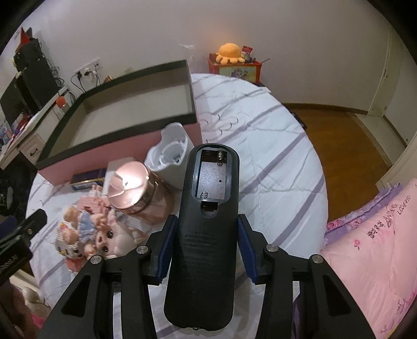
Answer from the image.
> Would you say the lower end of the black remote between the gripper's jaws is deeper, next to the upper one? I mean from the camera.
no
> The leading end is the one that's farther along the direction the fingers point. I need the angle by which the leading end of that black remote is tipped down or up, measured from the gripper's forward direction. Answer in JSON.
{"direction": "up", "degrees": 44}
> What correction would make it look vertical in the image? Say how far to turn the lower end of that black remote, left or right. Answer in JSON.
{"turn": "right", "degrees": 7}
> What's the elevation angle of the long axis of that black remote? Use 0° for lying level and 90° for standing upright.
1 degree
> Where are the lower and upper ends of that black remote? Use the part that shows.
x=194, y=330 and x=216, y=143
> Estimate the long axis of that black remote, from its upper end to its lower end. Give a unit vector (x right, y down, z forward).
[-0.10, 0.82, -0.57]
